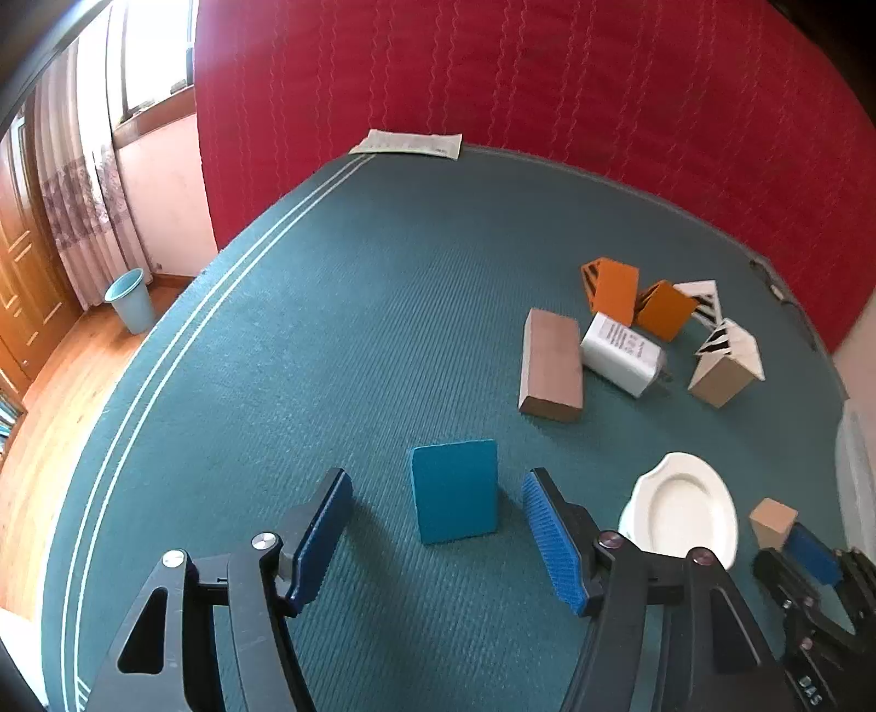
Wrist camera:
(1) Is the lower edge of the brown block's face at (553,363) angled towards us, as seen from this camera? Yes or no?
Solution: yes
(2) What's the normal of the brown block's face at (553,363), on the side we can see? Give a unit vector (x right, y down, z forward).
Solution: x=0.06, y=-0.62, z=-0.78
